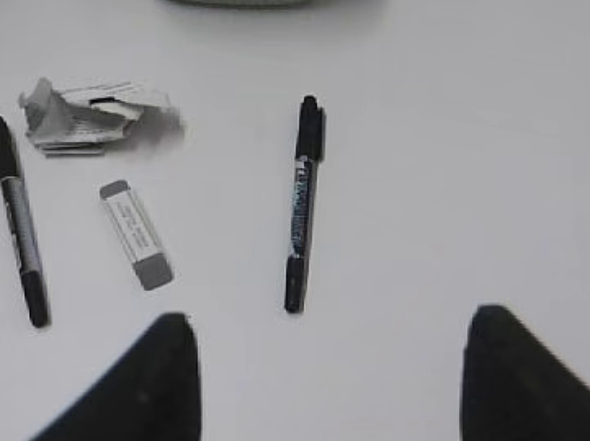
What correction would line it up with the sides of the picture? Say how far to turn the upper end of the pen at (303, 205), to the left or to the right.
Turn it left by 6 degrees.
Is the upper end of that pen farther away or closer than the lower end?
Farther away.
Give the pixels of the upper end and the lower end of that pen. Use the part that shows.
(315, 96) and (291, 314)
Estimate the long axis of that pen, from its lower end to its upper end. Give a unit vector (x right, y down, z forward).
(0.09, -0.80, 0.59)
